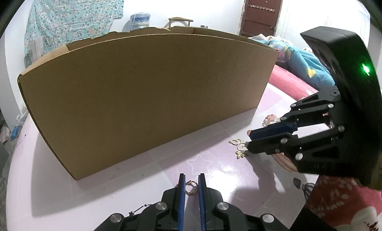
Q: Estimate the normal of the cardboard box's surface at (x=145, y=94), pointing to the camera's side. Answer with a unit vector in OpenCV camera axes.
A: x=0.56, y=0.56, z=-0.60
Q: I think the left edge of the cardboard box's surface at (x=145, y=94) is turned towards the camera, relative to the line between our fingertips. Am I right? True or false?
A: true
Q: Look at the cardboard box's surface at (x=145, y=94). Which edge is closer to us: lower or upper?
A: upper
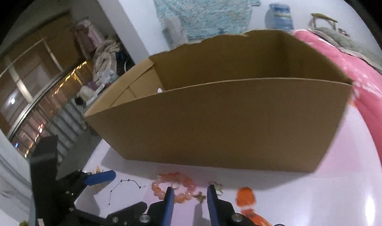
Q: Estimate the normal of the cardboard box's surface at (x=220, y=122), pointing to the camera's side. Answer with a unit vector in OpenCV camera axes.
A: x=-0.29, y=0.68, z=-0.68
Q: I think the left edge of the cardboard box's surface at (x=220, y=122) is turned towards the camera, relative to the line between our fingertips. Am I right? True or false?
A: false
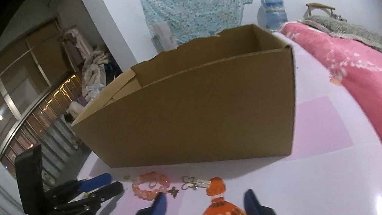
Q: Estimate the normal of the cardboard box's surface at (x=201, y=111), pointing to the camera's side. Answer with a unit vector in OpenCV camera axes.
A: x=-0.24, y=0.58, z=-0.78
